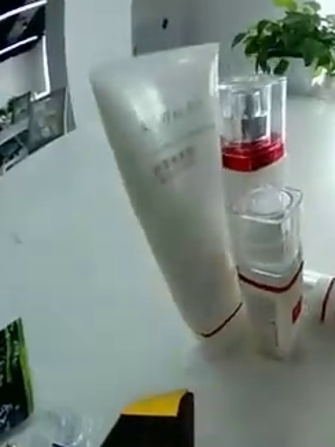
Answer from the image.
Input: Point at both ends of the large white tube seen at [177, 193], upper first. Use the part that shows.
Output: [157, 50] and [219, 332]
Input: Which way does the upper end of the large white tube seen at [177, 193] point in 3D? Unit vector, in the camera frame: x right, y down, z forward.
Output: x=-0.26, y=-0.83, z=-0.49
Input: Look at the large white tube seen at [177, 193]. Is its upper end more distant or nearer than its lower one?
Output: Nearer.
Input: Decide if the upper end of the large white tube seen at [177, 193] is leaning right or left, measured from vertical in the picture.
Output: Left.
